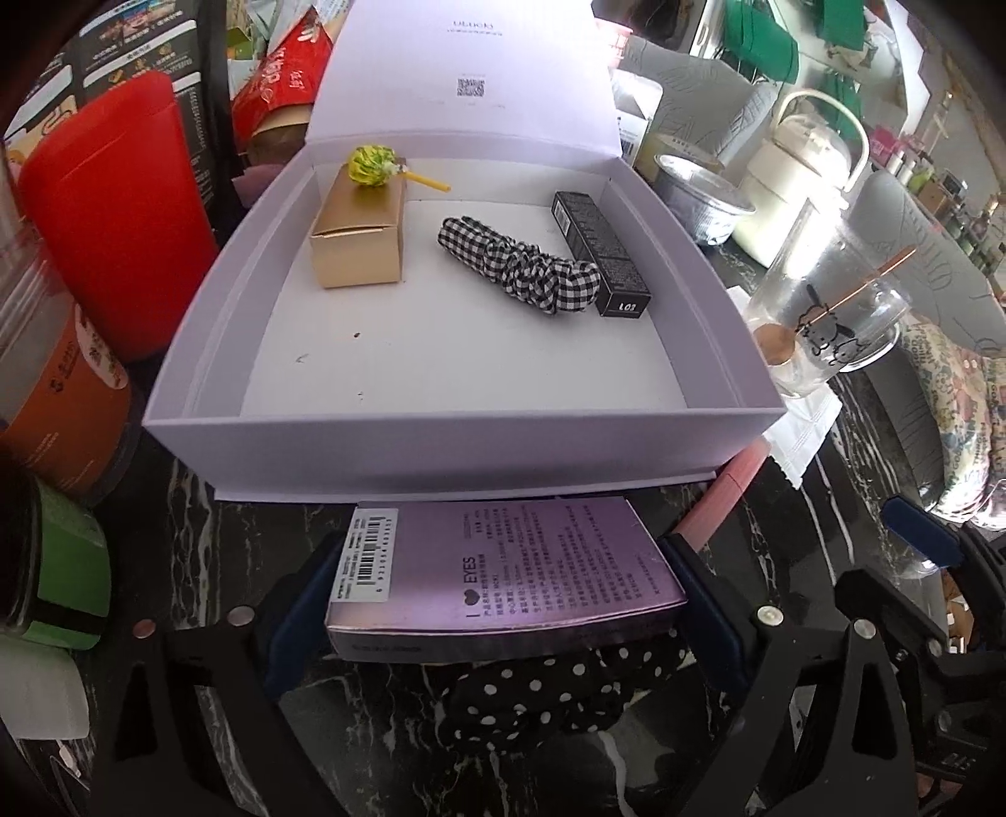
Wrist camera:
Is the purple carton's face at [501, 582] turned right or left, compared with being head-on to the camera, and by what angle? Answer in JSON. {"direction": "right", "degrees": 4}
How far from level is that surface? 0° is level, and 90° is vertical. 36°
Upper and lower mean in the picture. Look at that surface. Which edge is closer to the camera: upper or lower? lower
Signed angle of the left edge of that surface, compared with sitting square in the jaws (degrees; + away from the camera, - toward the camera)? -2
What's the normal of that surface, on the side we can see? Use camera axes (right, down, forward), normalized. [0.05, -0.92, -0.39]
